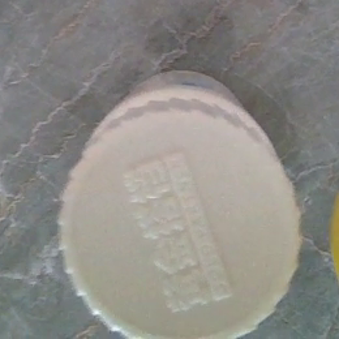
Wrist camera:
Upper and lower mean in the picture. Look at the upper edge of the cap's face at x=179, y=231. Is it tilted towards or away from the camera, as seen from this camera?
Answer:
Towards the camera
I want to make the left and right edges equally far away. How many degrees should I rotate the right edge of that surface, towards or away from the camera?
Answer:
Turn it 2 deg away from the camera
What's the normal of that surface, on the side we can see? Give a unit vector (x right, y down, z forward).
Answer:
[-0.05, 0.18, -0.98]
